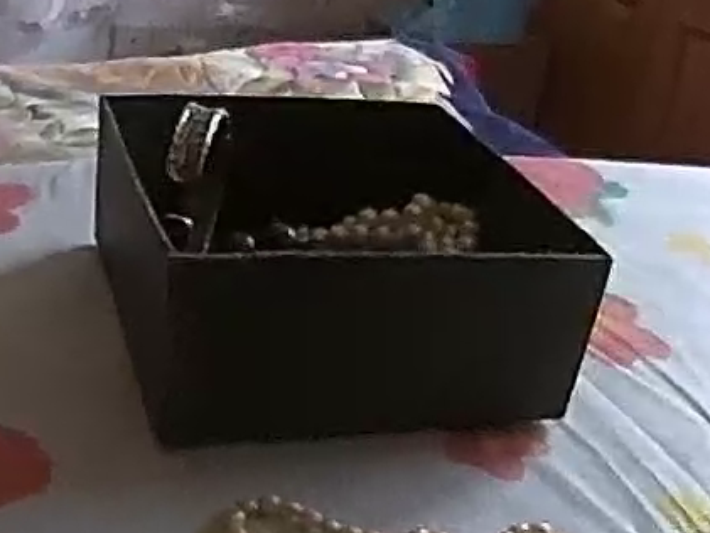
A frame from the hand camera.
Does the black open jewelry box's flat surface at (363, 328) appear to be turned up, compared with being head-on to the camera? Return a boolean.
false
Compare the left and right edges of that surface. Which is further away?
right
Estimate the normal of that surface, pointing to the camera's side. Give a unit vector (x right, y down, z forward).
x=0.34, y=0.48, z=-0.81
